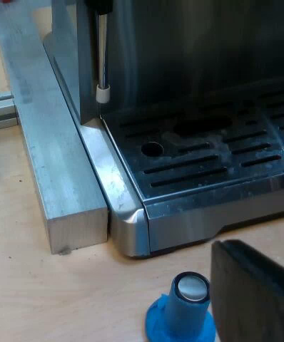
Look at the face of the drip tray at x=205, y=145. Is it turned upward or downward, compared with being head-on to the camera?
Up
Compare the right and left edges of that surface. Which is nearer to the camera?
The left edge
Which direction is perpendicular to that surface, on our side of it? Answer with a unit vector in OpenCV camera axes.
(0.08, -0.69, -0.72)
